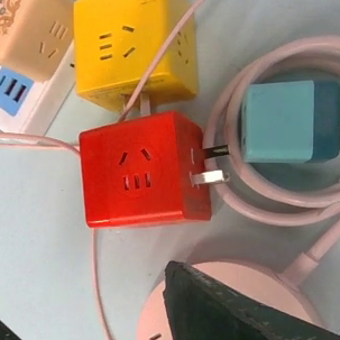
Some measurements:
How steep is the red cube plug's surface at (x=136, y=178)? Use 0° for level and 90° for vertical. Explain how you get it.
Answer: Normal (right, down, forward): [-0.31, -0.11, -0.94]
Up: [-0.31, -0.12, -0.94]
Result: 0°
